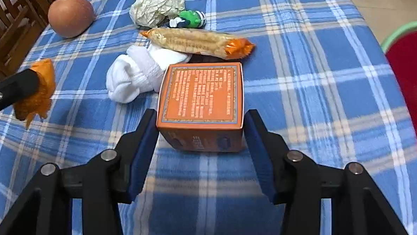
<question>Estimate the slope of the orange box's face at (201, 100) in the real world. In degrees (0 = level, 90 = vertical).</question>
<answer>4°</answer>
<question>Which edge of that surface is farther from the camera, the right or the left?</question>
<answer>The left edge</answer>
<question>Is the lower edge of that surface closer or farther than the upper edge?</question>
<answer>Closer</answer>
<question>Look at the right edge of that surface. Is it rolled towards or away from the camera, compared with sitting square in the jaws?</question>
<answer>Towards the camera</answer>
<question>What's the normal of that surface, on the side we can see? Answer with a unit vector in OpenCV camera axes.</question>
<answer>x=-0.12, y=-0.42, z=-0.90</answer>
